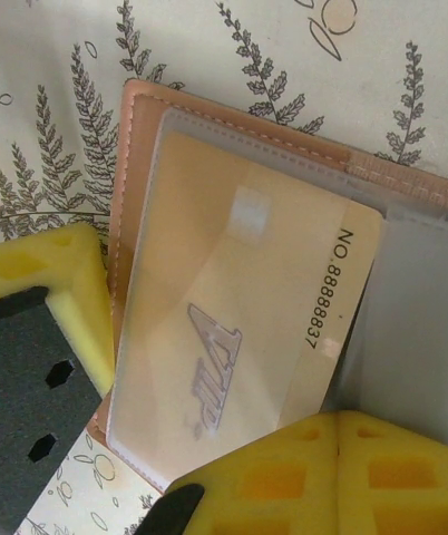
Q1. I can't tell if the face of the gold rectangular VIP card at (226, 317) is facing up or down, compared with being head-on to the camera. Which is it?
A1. Down

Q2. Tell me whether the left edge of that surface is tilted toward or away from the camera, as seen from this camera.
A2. Away from the camera

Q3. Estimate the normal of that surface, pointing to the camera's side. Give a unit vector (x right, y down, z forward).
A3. [-0.63, 0.14, -0.77]

